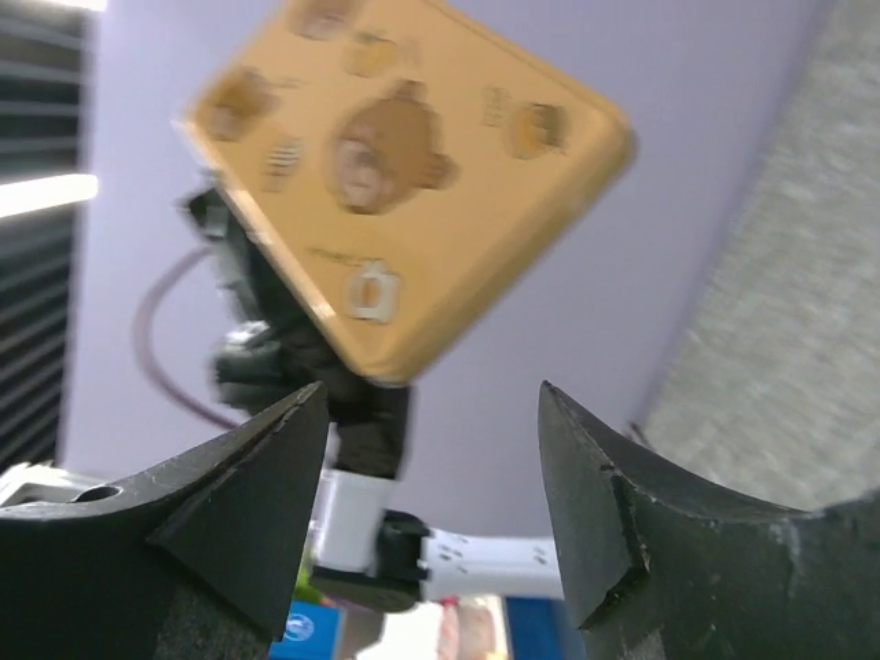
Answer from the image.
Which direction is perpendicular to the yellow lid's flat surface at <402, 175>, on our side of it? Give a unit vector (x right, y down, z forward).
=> x=-0.43, y=-0.29, z=-0.86
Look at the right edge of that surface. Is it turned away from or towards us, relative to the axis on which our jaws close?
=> Towards.
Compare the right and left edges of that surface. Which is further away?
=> Left.
